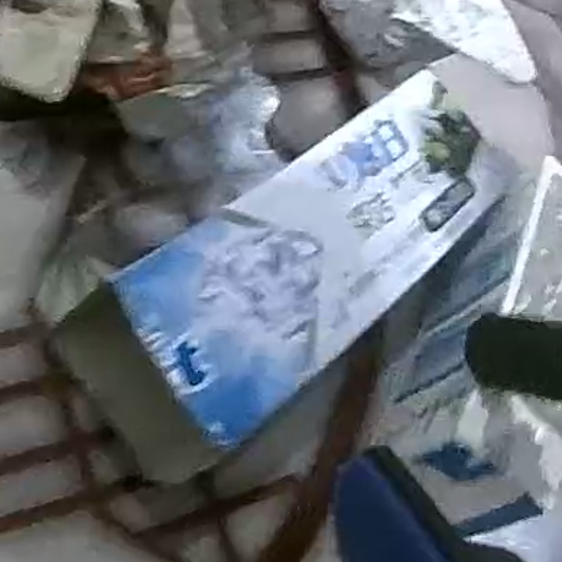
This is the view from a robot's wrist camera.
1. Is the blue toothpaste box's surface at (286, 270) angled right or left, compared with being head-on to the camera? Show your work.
Normal (right, down, forward): (0.50, -0.37, -0.78)
Result: Right
